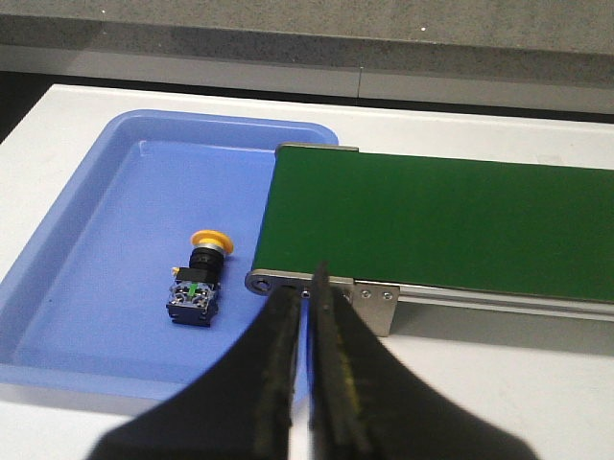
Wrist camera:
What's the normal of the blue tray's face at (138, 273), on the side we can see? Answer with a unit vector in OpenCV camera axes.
[0.02, -0.67, -0.75]
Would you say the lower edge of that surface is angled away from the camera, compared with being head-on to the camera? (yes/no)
no
